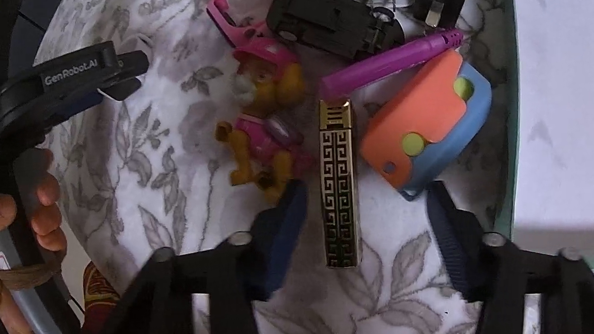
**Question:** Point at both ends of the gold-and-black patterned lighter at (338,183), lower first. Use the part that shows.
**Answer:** (342,268) and (335,98)

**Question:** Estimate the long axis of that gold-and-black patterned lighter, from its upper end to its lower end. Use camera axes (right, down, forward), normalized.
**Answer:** x=0.00, y=0.99, z=-0.11

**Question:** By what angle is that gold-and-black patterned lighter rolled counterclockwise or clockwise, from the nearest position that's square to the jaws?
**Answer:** counterclockwise by 4°

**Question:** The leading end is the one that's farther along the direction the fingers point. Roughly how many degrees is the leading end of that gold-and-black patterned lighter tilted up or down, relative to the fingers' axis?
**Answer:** up by 58°

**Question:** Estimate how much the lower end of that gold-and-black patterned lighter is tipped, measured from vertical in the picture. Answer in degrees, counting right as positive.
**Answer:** 2

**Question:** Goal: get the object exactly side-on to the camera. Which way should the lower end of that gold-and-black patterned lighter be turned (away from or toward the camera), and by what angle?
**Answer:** turn it away from the camera by 3°

